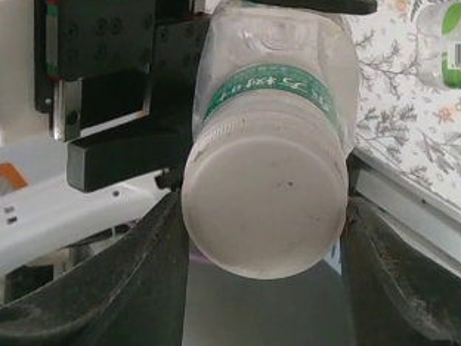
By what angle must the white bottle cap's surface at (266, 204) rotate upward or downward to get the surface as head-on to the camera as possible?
turn it 26° upward
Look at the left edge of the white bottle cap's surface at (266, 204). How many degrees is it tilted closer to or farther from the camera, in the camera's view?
1° farther from the camera
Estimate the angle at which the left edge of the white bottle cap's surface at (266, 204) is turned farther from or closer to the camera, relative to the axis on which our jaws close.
0°
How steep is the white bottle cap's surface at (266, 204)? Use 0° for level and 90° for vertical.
55°
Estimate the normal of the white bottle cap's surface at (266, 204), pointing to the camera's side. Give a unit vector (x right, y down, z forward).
x=-0.07, y=0.38, z=-0.92
